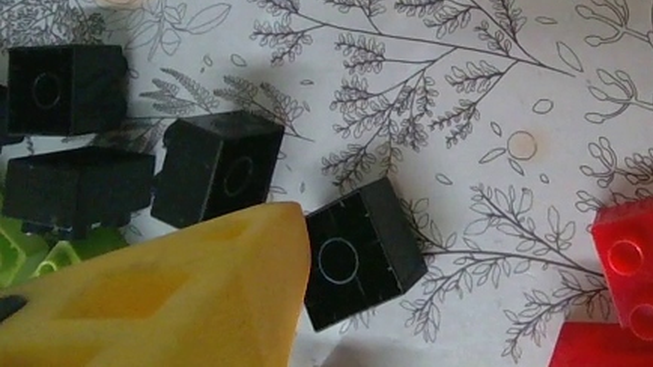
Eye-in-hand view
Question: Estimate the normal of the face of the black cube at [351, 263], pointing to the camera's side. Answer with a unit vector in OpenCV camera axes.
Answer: [-0.52, 0.17, -0.84]

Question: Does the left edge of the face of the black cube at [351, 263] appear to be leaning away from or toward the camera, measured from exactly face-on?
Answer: Away from the camera

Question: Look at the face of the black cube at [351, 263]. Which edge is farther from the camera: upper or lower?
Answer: The lower edge

